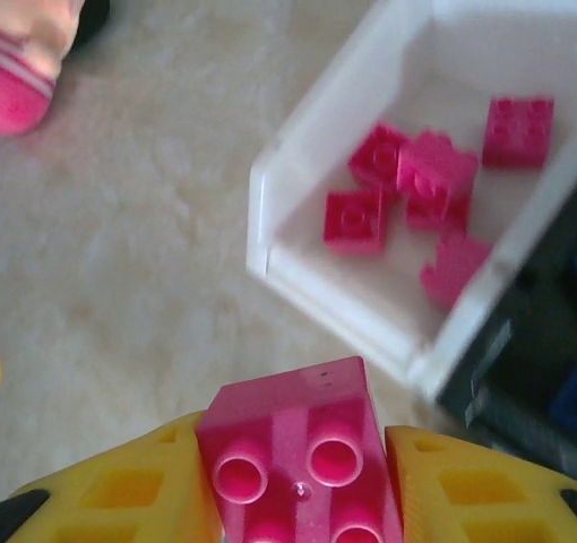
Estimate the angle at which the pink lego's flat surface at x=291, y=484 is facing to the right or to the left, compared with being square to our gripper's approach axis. Left by 7°.
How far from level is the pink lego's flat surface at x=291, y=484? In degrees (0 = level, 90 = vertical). 26°.
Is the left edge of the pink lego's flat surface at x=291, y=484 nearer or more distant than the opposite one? More distant.
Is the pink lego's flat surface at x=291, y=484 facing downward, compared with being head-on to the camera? Yes.
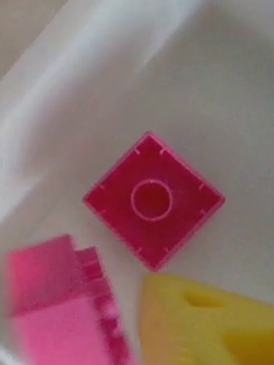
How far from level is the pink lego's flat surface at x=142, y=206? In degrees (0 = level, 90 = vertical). 1°.
